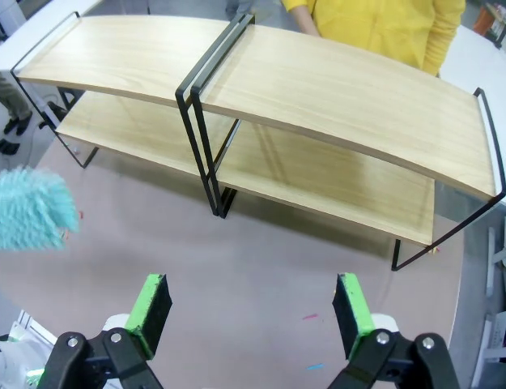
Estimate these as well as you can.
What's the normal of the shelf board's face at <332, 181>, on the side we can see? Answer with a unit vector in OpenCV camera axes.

[-0.01, -0.46, -0.89]

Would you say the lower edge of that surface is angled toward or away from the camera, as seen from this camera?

toward

